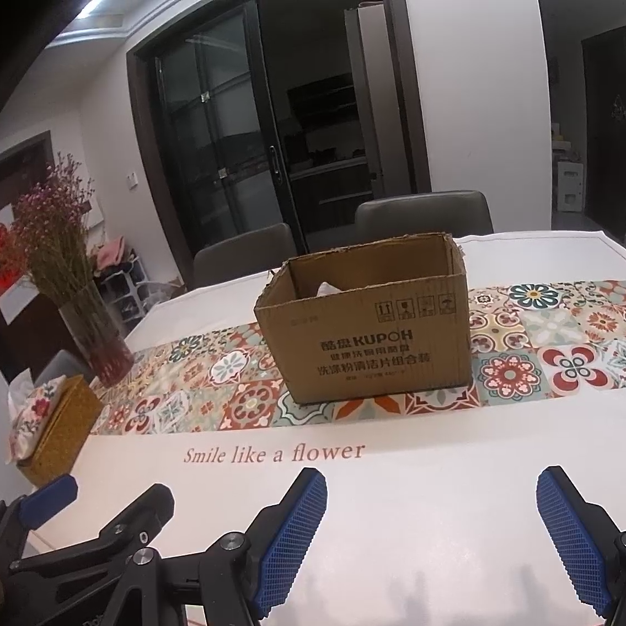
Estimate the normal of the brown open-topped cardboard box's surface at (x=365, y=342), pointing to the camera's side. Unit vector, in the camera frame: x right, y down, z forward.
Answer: [-0.21, 0.52, -0.83]
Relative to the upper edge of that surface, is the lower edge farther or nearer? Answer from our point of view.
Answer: Farther
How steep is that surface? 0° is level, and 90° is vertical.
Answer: 90°
